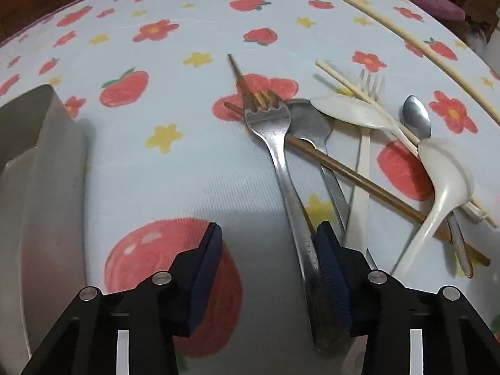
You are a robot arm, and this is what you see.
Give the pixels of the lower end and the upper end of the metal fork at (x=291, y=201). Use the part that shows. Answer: (x=332, y=351) and (x=247, y=50)
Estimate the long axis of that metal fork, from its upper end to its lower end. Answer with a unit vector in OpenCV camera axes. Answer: (0.20, 0.90, -0.38)
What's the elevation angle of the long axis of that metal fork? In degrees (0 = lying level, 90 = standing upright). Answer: 5°
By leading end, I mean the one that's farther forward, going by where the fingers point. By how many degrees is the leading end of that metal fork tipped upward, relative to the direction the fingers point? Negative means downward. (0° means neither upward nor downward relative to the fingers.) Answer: 47
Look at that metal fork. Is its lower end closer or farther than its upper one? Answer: closer
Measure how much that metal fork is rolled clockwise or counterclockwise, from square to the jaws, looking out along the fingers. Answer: counterclockwise by 18°
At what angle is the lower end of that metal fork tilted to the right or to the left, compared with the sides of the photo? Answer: to the right by 16°
